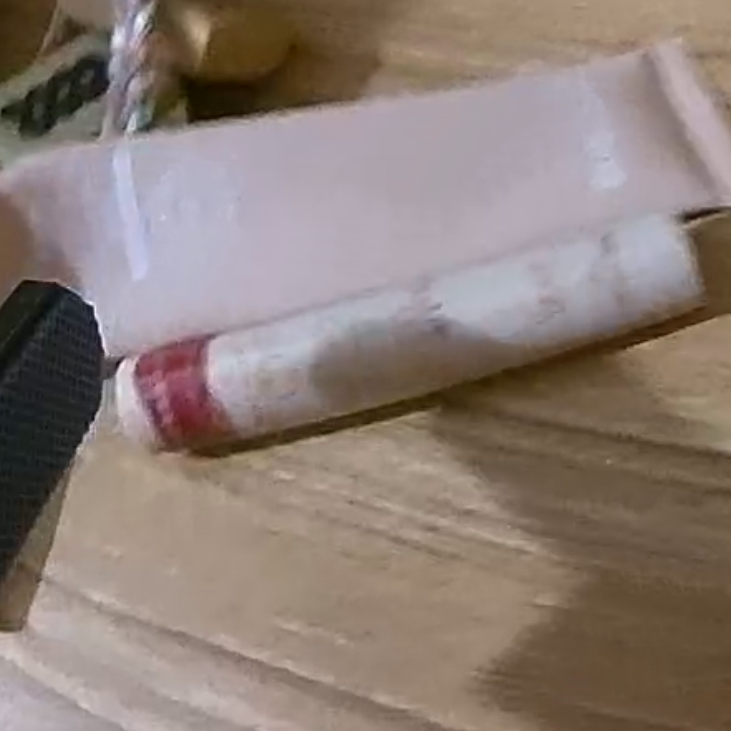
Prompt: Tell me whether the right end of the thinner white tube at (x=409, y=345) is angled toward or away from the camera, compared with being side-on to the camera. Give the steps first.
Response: Ends: right (x=698, y=255); left (x=117, y=417)
Axis, left to right (right, down, forward): x=0.95, y=-0.27, z=-0.18
Result: toward the camera

